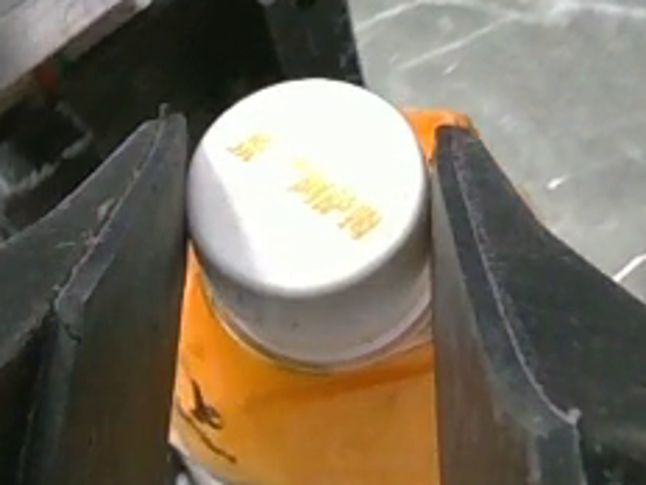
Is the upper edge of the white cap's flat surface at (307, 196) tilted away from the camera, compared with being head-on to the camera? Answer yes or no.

yes

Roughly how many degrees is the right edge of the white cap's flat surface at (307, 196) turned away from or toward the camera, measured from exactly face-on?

toward by 7 degrees

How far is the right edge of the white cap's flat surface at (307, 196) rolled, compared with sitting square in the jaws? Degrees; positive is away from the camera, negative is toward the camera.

-4

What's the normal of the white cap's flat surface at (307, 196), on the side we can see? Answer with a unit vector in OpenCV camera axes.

x=-0.10, y=-0.39, z=-0.92

